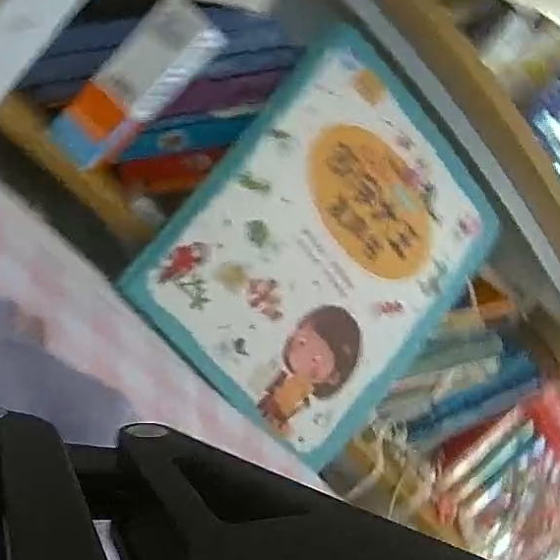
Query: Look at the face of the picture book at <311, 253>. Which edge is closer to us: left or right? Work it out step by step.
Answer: Normal (right, down, forward): [0.42, 0.11, -0.90]
Result: the left edge
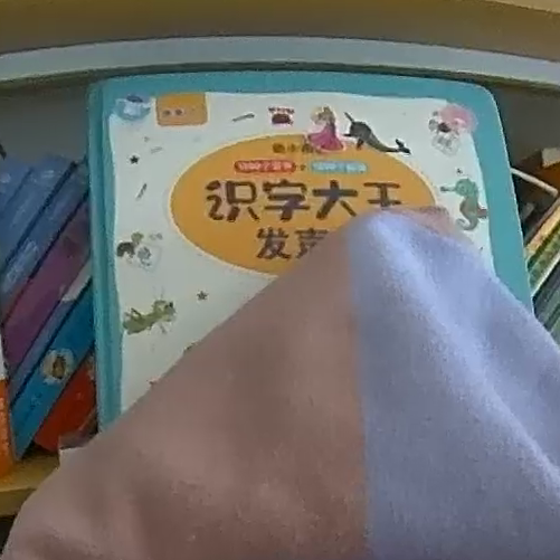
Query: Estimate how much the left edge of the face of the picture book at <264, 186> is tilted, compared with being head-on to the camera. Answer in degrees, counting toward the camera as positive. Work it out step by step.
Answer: Normal (right, down, forward): [0.09, -0.35, -0.93]
Result: 5
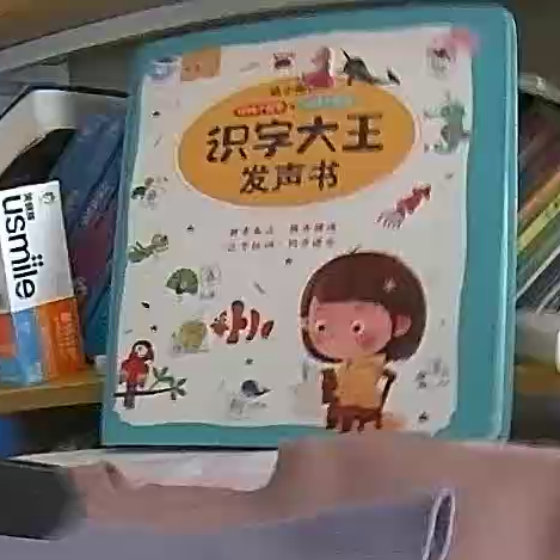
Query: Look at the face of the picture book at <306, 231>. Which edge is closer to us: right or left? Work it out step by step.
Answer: Normal (right, down, forward): [-0.38, -0.23, -0.89]
Result: the right edge
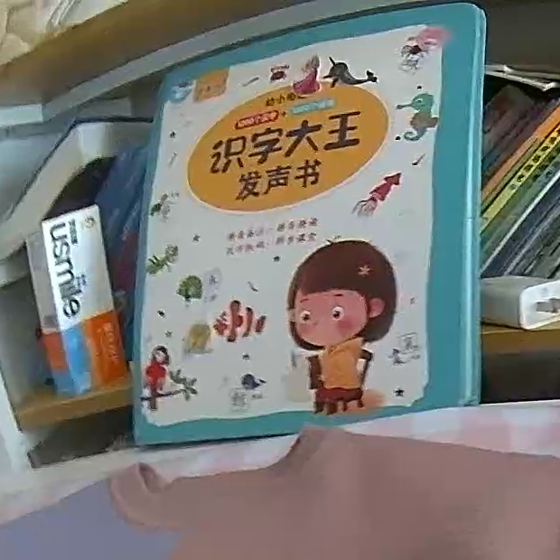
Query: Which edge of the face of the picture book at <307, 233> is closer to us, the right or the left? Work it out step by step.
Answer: Normal (right, down, forward): [-0.47, -0.17, -0.87]
Result: the right edge
